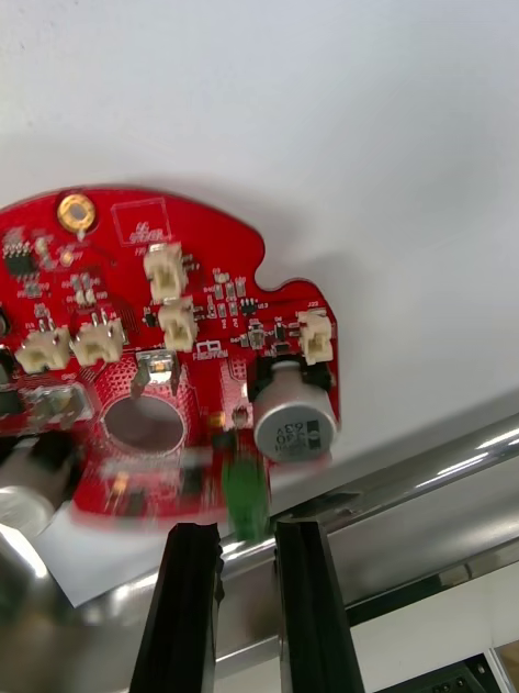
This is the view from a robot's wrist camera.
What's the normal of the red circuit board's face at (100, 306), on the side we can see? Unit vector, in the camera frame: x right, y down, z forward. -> x=0.19, y=0.55, z=-0.81
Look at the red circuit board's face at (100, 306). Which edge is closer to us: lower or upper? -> Upper.
